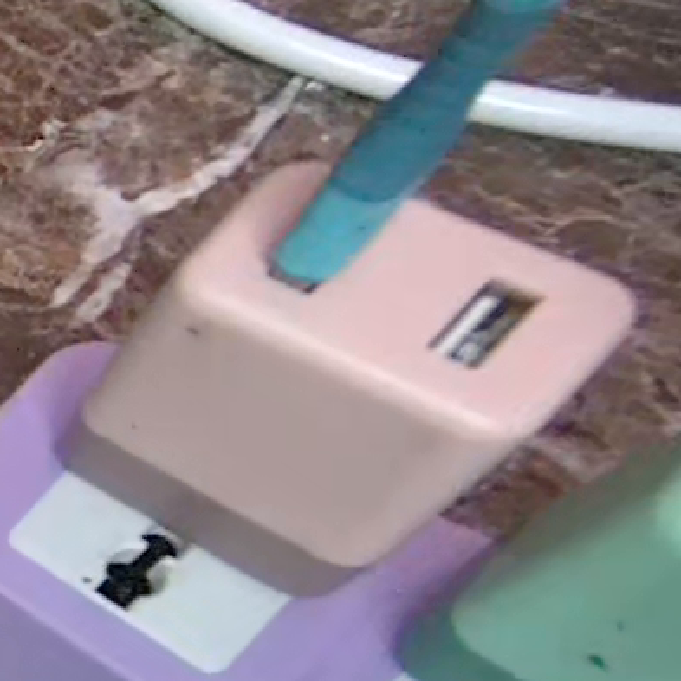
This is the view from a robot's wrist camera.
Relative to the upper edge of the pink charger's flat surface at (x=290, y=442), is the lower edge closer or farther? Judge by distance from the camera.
Farther.
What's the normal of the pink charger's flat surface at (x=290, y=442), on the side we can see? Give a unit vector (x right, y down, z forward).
(-0.37, 0.64, -0.68)
